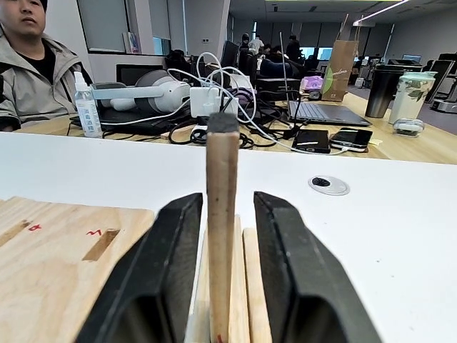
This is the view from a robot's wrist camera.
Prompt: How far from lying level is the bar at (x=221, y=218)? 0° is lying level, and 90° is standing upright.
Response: 84 degrees.

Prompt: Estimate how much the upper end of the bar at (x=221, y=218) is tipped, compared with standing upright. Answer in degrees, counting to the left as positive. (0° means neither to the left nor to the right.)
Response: -1

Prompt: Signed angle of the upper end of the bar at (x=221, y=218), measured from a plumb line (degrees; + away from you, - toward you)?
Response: 6

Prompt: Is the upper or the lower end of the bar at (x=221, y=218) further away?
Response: The lower end.

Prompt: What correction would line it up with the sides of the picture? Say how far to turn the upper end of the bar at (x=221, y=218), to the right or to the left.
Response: Turn it to the left by 2 degrees.

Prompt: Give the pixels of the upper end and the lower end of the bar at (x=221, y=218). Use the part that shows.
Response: (x=224, y=112) and (x=217, y=342)

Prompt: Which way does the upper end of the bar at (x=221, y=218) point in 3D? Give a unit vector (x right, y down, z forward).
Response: x=0.04, y=-0.94, z=-0.34

